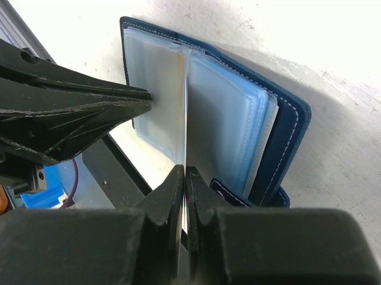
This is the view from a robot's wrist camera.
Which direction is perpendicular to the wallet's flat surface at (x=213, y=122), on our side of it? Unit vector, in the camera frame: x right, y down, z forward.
x=-0.84, y=0.25, z=-0.48
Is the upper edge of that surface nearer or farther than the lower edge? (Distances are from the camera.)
Nearer.
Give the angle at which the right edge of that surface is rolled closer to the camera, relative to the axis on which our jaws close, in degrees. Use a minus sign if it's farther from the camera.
57
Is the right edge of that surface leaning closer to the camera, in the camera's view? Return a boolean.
True
